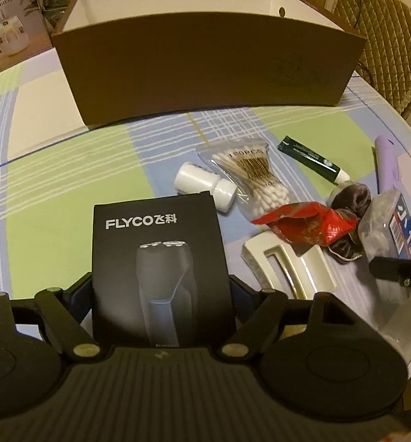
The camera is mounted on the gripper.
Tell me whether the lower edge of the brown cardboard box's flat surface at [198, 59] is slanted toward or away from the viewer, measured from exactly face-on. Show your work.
Normal (right, down, forward): (0.22, 0.90, -0.37)
Result: Away

